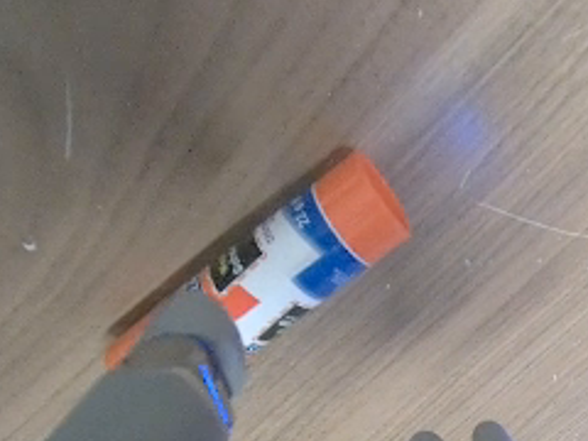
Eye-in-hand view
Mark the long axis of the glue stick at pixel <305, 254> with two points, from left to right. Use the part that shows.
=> <215, 324> and <390, 189>
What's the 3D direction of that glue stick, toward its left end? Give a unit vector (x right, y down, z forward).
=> (-0.76, 0.59, 0.27)
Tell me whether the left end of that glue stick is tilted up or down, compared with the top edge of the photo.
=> down
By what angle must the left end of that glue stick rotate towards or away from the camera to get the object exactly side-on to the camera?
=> turn it towards the camera by 17°
